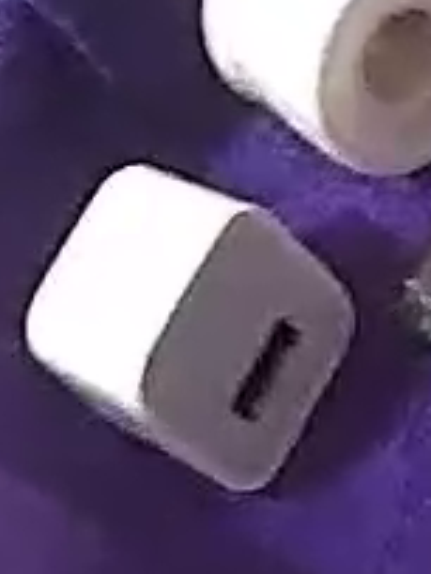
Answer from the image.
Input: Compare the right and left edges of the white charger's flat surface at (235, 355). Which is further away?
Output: The right edge
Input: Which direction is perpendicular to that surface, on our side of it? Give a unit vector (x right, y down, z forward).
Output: x=0.53, y=0.21, z=-0.82
